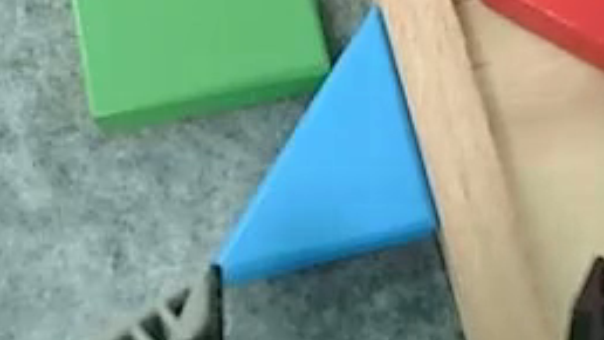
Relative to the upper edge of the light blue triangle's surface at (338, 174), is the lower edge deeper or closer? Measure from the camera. Closer
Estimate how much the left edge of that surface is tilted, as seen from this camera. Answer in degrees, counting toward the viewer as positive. 4
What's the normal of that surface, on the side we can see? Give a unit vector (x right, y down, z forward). (0.03, -0.24, -0.97)
